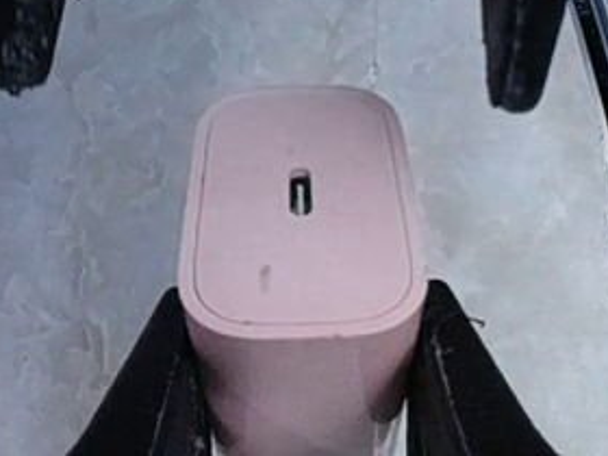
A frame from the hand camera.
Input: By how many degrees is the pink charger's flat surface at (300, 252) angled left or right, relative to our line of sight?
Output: Left by 3 degrees
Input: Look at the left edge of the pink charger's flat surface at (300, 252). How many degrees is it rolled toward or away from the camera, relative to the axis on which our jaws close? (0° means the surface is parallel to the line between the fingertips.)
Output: Away by 1 degree
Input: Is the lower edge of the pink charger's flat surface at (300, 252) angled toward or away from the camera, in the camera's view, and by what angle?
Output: Toward by 32 degrees
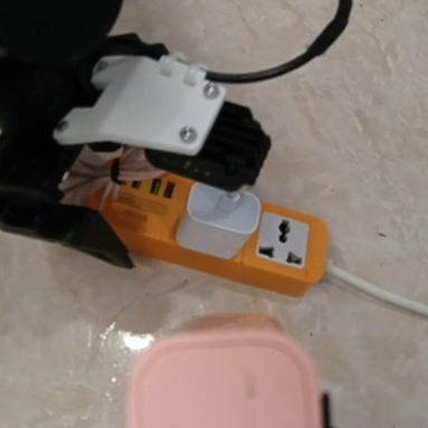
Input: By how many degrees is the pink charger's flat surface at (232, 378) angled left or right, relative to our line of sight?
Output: Left by 1 degree
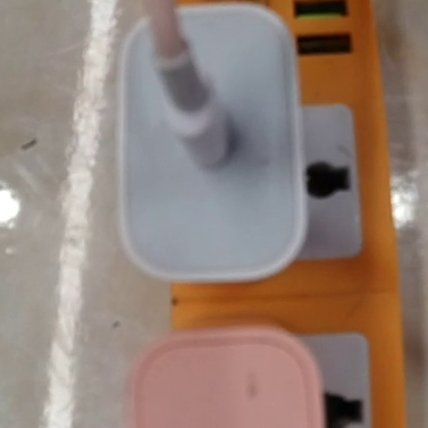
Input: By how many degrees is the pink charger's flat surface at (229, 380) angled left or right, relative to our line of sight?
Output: Left by 2 degrees
